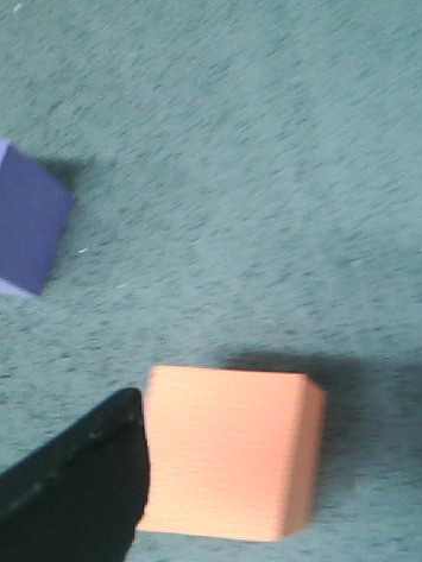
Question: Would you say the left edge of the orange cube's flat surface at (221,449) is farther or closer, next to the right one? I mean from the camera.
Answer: Farther

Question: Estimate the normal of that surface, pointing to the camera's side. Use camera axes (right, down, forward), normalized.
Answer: [-0.29, -0.30, -0.91]

